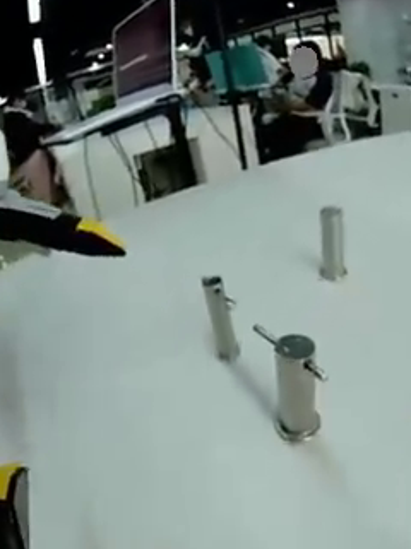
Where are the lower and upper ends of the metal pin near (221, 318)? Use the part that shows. (230, 360) and (211, 276)
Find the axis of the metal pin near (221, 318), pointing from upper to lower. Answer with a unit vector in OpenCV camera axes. [0.20, 0.85, 0.49]
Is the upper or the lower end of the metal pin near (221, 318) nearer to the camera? upper
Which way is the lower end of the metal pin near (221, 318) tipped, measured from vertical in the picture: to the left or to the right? right
